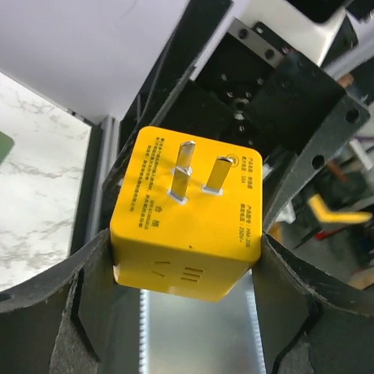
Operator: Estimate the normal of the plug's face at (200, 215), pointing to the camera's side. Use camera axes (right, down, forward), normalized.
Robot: (0.16, -0.55, -0.82)
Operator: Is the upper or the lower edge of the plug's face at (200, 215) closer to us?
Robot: lower
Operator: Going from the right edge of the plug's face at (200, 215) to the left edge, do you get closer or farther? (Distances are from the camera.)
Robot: closer
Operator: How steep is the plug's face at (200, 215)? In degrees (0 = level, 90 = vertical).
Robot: 37°
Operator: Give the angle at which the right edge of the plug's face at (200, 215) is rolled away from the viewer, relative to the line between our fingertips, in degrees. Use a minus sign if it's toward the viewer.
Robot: 10
